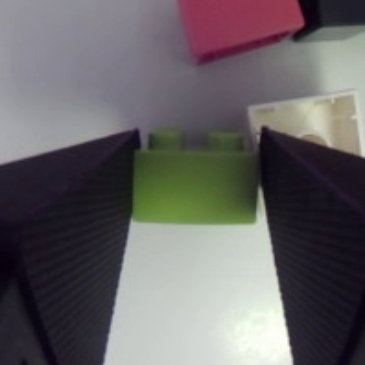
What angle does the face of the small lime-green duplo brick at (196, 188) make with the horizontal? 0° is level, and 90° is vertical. 4°
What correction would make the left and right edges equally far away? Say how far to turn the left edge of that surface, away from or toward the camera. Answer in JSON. {"turn": "toward", "degrees": 2}
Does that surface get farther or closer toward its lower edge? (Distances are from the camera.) farther
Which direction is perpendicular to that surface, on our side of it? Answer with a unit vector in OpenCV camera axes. x=-0.06, y=0.25, z=-0.97
